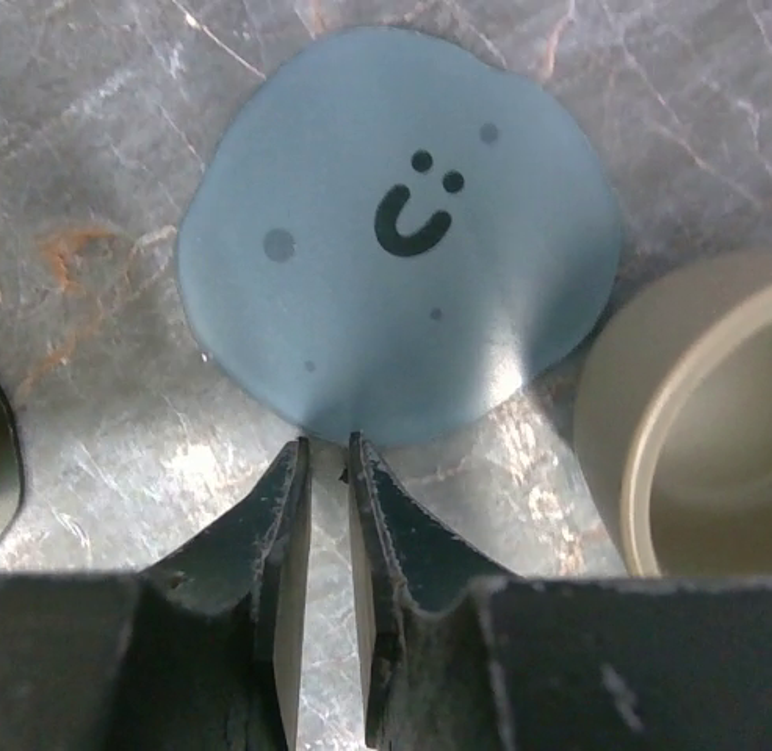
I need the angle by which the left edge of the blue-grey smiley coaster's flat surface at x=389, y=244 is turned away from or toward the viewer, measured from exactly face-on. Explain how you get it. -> Normal (right, down, forward): [-0.04, 0.24, -0.97]
Result: Away by 2°.
